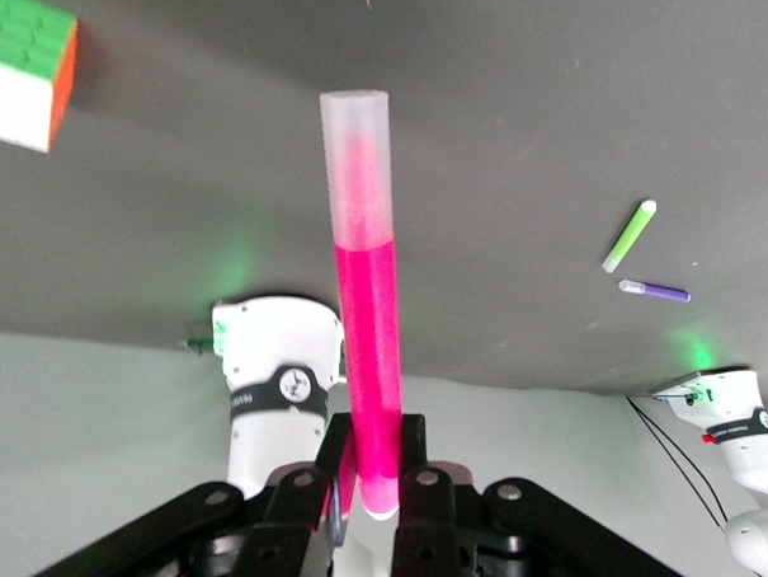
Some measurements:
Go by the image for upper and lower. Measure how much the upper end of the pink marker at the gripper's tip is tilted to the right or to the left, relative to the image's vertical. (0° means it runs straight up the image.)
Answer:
to the left by 4 degrees
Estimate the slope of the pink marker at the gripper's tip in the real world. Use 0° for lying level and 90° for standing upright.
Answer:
37 degrees
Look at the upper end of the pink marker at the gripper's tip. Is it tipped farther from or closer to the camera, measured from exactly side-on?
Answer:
closer to the camera
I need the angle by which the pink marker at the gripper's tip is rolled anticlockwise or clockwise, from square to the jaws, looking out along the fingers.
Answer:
anticlockwise by 1 degree
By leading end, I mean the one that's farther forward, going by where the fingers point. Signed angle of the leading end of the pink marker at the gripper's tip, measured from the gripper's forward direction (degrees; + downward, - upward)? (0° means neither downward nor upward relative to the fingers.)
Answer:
71
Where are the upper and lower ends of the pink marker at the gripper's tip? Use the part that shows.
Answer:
(353,91) and (384,519)
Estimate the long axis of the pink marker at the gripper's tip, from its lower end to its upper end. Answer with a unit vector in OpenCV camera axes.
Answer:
[-0.05, -0.90, -0.43]
